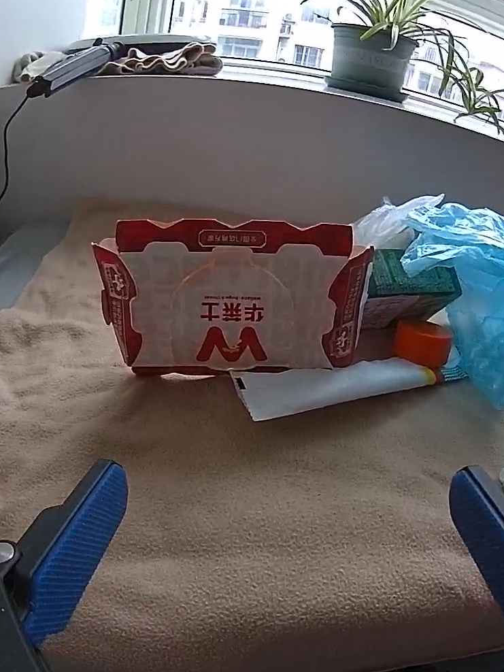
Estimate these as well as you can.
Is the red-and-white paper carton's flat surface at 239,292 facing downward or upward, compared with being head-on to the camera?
Down
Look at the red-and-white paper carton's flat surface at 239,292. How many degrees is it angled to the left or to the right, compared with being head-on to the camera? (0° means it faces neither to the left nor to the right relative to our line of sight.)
0°
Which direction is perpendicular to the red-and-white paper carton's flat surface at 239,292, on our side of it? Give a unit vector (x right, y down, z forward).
x=0.03, y=0.43, z=-0.90
